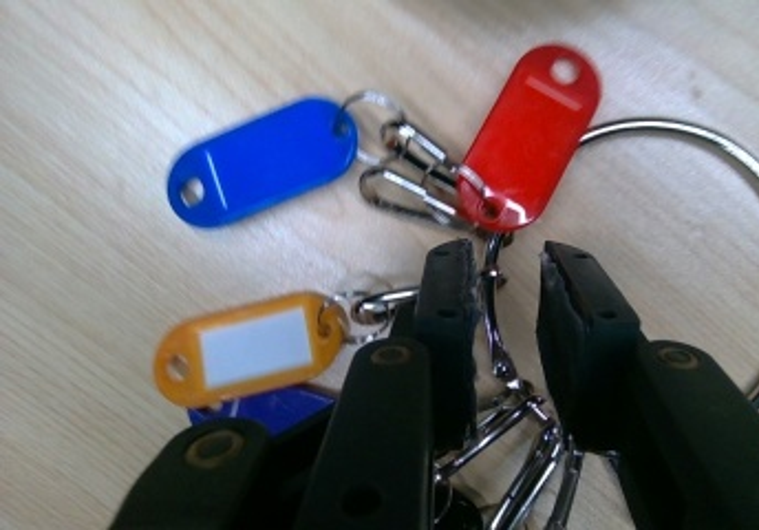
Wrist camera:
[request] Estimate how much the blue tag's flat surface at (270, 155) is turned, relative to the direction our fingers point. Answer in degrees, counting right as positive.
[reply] 3
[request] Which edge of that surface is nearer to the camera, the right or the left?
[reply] right
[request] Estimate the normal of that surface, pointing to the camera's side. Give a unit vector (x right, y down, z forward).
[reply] x=-0.13, y=0.08, z=-0.99
